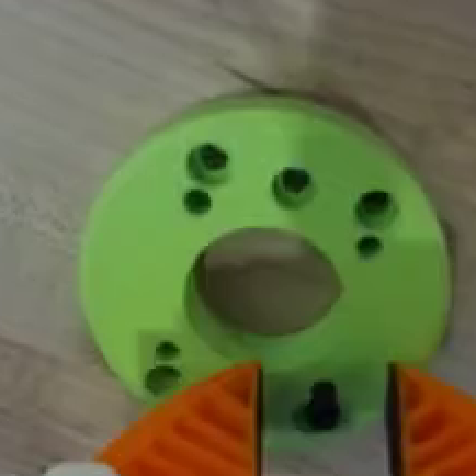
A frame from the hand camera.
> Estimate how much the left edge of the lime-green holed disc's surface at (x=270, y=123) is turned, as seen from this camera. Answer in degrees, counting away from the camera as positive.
4
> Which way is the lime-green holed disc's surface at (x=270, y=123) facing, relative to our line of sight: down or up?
Down
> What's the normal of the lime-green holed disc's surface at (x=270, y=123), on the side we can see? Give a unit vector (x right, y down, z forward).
[-0.10, 0.36, -0.93]
